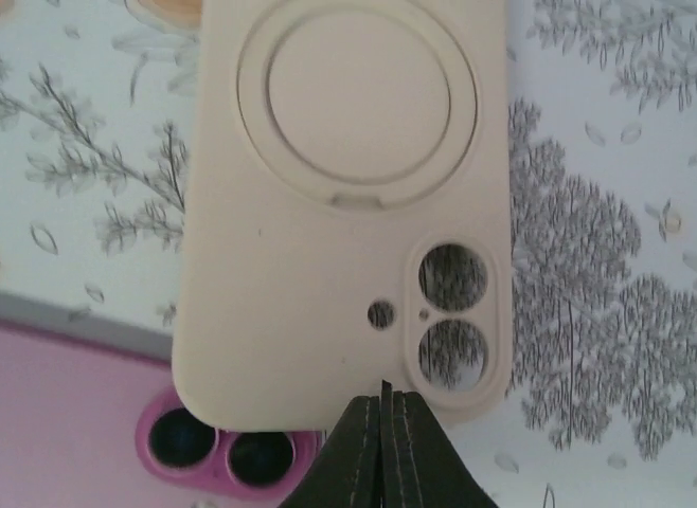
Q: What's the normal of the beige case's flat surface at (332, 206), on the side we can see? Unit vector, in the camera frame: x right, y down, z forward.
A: [0.14, -0.13, -0.98]
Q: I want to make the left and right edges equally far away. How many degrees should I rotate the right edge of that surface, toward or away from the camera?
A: Turn it toward the camera by 6°.
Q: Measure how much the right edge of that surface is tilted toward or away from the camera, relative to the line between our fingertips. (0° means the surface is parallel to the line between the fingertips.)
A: Away from the camera by 14°.
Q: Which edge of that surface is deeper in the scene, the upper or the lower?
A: The upper edge.
